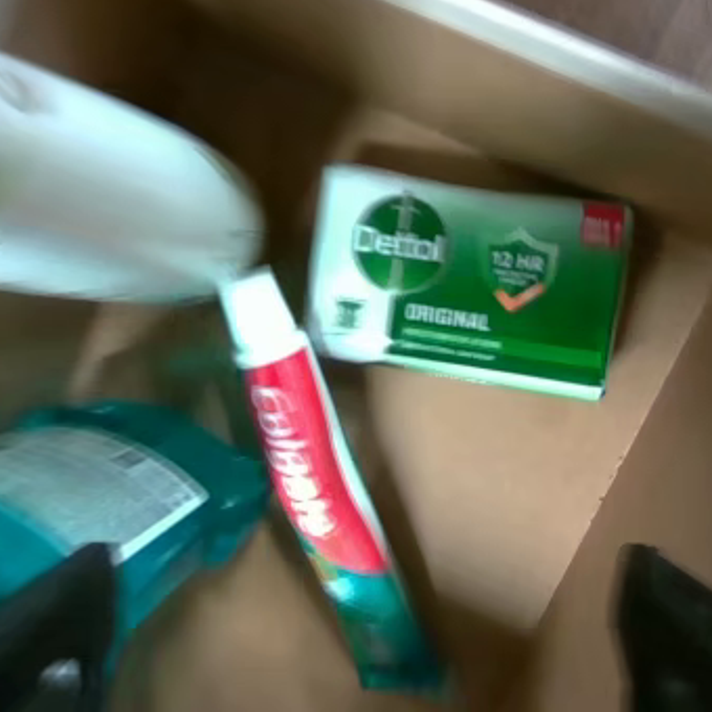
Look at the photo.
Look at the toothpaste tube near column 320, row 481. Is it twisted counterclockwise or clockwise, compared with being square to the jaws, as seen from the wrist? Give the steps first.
Ends: upper column 242, row 277; lower column 406, row 705
Axis, lower to upper (right, down, forward): x=-0.32, y=-0.91, z=-0.26
Fingers: x=0.02, y=-0.47, z=0.88
Result: Counterclockwise
